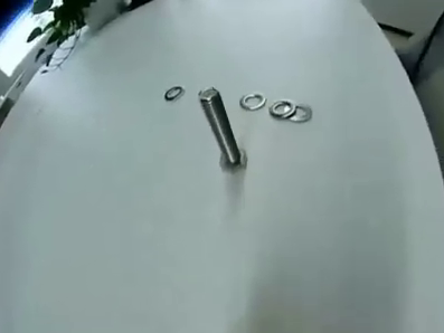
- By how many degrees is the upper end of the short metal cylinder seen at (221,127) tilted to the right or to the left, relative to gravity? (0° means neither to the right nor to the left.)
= 1° to the right
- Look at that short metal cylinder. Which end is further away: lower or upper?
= The lower end
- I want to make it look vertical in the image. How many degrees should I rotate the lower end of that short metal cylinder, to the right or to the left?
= Turn it 21° to the left
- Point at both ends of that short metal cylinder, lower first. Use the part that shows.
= (236,167) and (206,88)
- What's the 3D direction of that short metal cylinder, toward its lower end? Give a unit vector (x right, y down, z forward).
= (0.25, 0.52, 0.82)
